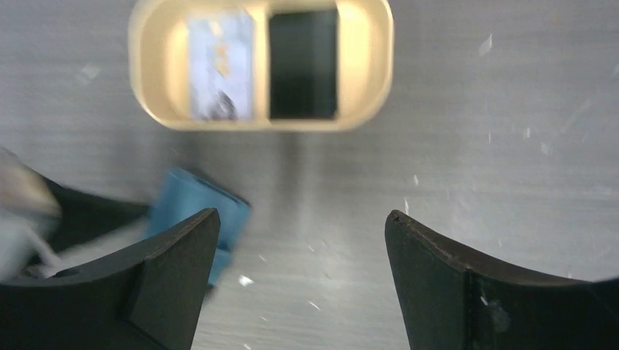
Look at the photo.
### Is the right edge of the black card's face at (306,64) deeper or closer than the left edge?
Closer

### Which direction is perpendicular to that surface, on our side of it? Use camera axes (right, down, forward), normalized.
(-0.15, 0.06, -0.99)

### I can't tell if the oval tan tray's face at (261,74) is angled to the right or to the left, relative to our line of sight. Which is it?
Left

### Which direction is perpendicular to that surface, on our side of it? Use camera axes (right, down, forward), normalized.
(-0.17, 0.08, -0.98)

